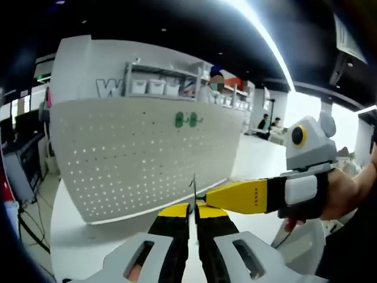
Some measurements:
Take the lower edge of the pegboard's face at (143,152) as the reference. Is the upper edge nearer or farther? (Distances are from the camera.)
Nearer
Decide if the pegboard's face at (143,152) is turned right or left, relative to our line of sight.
Right
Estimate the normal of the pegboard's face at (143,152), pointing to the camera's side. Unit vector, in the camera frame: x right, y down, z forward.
(0.59, 0.30, -0.75)
